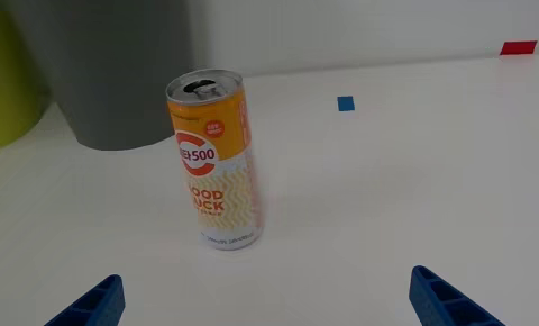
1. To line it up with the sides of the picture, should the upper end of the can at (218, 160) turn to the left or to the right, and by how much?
turn it to the right by 10 degrees
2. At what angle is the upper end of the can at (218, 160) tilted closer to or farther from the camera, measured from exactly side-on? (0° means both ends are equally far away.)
closer to the camera by 32 degrees
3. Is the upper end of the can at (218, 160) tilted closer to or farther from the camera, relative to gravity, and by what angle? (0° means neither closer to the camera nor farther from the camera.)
farther from the camera by 2 degrees
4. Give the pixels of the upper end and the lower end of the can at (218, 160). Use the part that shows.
(203, 69) and (233, 250)
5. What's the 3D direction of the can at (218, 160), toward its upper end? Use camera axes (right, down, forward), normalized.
[-0.08, -0.84, -0.53]
